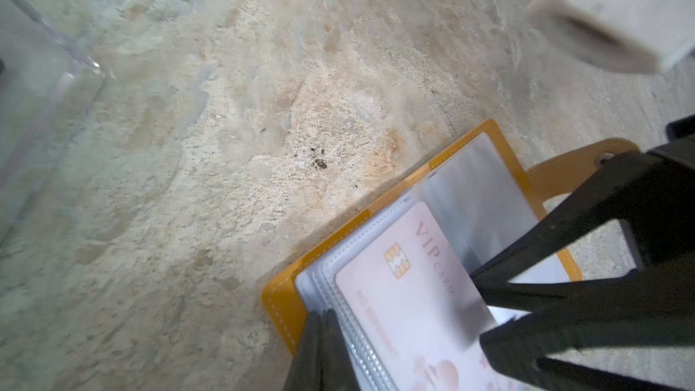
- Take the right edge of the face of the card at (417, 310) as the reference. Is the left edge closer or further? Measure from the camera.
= closer
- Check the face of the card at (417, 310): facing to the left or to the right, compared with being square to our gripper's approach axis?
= right
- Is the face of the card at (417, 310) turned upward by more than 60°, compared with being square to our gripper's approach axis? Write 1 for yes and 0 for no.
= 0
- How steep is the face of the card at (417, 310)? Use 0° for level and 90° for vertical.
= 2°
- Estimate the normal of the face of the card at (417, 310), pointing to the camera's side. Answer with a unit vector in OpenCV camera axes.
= x=0.41, y=-0.21, z=-0.89
